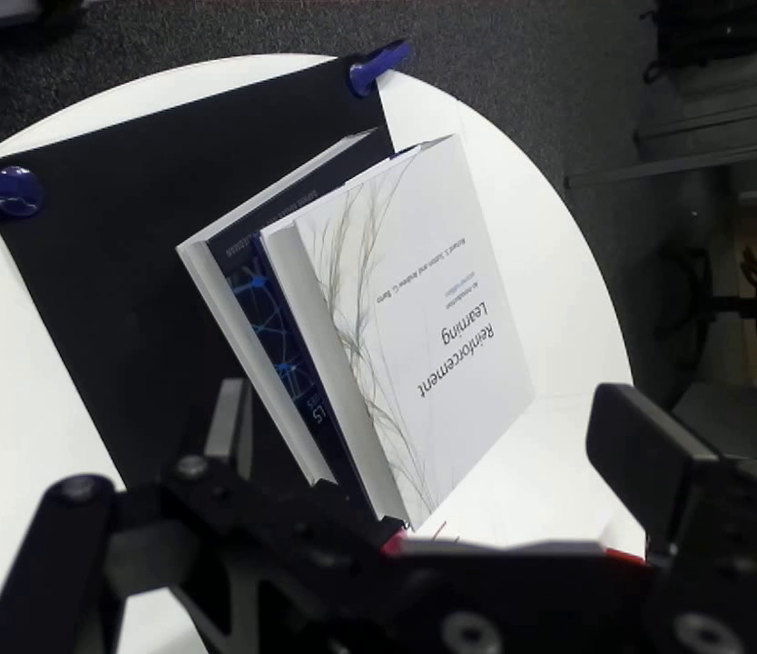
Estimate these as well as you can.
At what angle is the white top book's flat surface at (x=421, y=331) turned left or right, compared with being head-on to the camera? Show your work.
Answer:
Normal (right, down, forward): [0.73, -0.01, -0.68]
Result: 51 degrees right.
